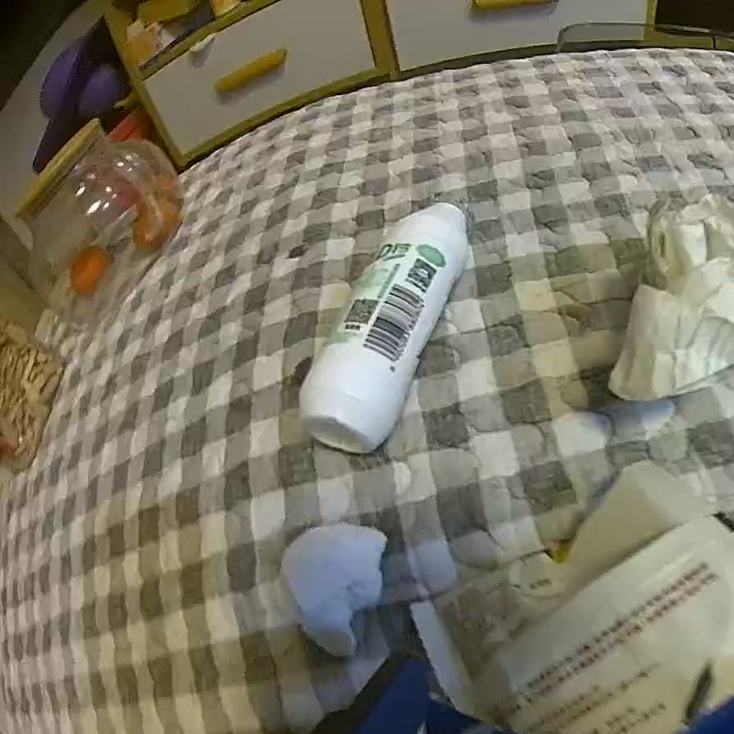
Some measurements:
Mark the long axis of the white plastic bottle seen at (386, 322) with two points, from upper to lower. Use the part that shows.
(451, 204) and (333, 447)
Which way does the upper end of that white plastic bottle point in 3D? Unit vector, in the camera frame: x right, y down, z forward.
[0.36, -0.84, 0.41]
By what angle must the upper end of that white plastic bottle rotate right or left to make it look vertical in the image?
turn it left by 26 deg
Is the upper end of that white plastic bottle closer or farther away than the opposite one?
farther away
